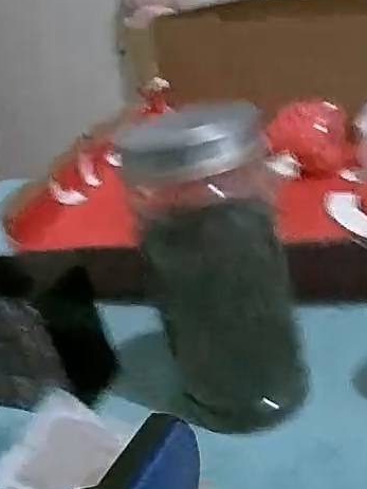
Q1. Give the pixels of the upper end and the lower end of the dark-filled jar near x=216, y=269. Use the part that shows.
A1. x=184, y=108 and x=256, y=427

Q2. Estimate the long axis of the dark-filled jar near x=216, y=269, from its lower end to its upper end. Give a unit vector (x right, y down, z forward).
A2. x=-0.22, y=-0.90, z=-0.38

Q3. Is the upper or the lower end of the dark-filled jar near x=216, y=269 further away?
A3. Lower.

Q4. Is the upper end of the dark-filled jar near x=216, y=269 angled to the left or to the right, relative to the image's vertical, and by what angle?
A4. 13° left.

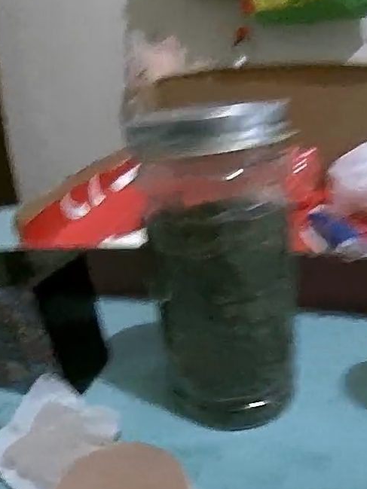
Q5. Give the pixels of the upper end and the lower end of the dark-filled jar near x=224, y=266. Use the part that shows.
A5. x=208, y=104 and x=243, y=428

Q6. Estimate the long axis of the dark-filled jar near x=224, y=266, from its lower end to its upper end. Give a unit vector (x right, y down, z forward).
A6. x=-0.15, y=-0.93, z=-0.34

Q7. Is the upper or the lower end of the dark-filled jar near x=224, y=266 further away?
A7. Lower.

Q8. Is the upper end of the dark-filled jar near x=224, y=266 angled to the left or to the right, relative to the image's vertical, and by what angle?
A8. 6° left.

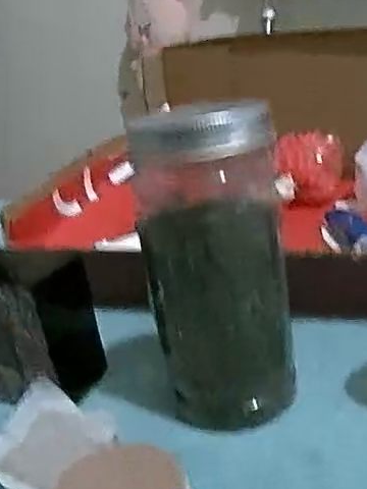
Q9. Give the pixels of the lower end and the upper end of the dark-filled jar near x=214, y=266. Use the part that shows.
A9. x=238, y=428 and x=199, y=104

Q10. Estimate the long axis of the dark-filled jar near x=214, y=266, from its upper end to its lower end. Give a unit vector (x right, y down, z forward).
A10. x=0.14, y=0.93, z=0.33

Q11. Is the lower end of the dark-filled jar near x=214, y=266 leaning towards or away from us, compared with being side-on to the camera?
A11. Away.

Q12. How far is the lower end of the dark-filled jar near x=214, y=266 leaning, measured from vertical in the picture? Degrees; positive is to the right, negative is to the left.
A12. 7

